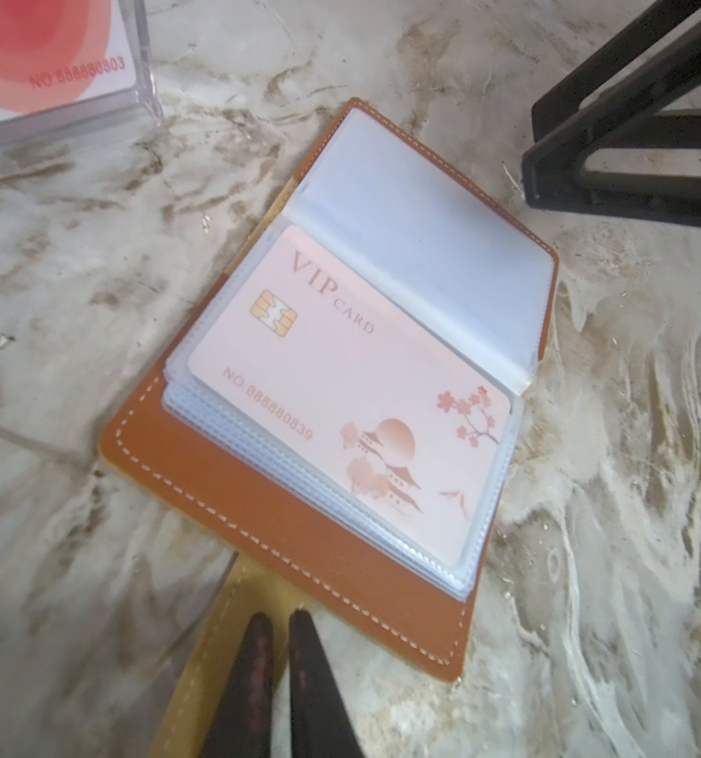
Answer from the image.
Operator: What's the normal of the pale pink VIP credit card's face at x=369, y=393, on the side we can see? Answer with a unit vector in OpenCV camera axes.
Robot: x=0.43, y=-0.33, z=-0.84
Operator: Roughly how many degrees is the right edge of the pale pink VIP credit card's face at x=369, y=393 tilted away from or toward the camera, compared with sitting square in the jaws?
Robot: 16° away
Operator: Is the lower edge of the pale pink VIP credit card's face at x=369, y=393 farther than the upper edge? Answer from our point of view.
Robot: No
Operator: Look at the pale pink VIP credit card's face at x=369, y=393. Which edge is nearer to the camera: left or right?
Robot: Left
